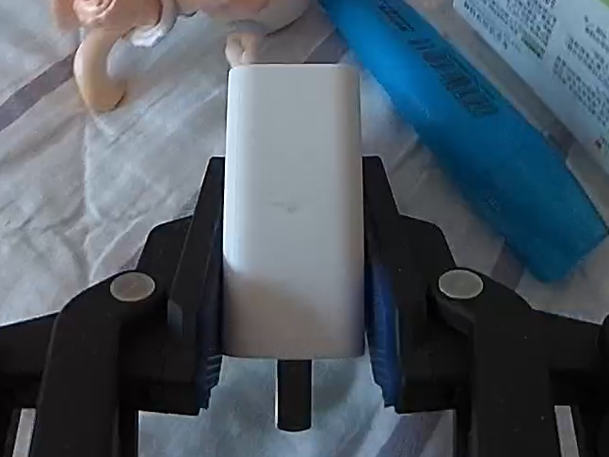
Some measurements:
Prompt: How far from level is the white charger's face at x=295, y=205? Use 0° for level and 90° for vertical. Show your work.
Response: Normal (right, down, forward): (0.02, -0.12, -0.99)
Up: (0.01, -0.40, -0.91)
Result: 17 degrees

